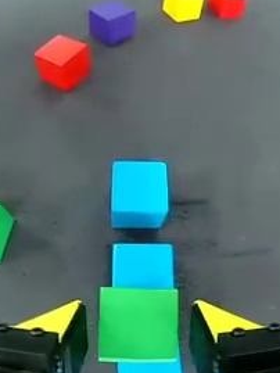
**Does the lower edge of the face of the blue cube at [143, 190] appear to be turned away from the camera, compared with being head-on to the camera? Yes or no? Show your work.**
Normal (right, down, forward): (0.05, -0.40, -0.92)
Result: no

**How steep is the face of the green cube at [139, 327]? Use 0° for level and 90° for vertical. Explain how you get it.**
Normal (right, down, forward): (0.02, -0.43, -0.90)
Up: (0.06, -0.41, -0.91)
Result: 2 degrees

